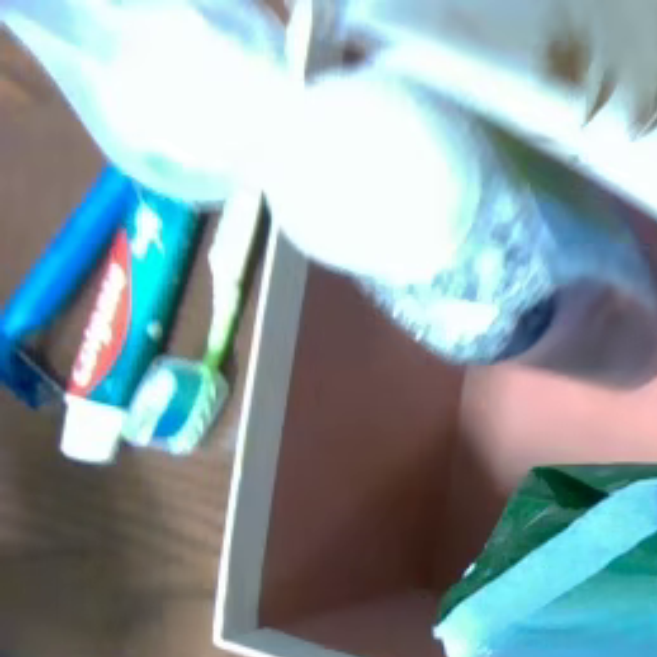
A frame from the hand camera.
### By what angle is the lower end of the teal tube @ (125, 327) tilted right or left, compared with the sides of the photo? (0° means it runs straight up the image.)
20 degrees left

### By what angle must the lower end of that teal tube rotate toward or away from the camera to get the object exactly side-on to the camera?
turn it 6 degrees toward the camera

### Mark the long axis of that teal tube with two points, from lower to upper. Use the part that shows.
(77, 459) and (172, 199)

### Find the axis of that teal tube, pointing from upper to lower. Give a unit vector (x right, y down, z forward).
[-0.33, 0.94, 0.05]

